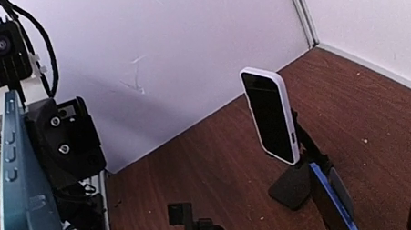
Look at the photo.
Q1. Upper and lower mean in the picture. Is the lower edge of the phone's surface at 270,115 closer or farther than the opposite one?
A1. Farther

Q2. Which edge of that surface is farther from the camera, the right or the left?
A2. The left edge

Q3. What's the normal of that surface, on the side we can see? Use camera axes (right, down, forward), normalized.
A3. [-0.76, 0.53, -0.37]

